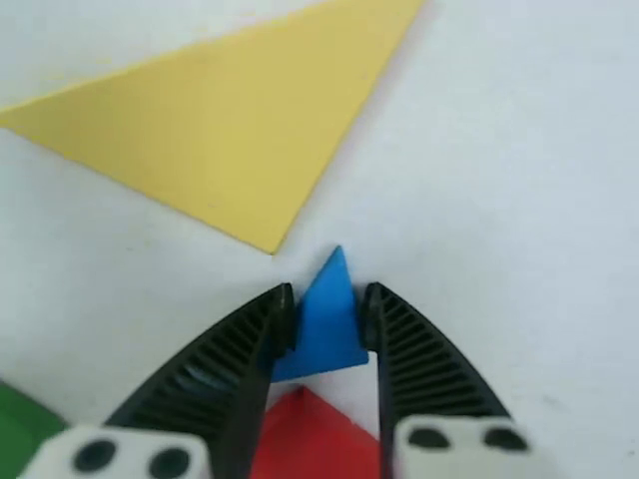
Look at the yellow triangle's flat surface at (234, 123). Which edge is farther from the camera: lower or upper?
Lower
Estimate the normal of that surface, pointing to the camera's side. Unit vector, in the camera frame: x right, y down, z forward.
[-0.07, 0.38, -0.92]
